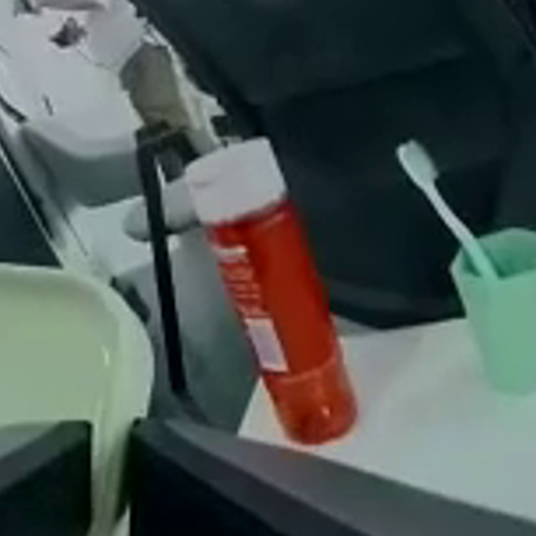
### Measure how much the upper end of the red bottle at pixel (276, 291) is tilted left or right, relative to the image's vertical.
20° left

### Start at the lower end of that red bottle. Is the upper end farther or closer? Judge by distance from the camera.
closer

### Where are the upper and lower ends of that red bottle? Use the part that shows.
(222, 151) and (330, 440)

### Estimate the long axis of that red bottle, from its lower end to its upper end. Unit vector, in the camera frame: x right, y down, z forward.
[-0.32, -0.86, -0.39]

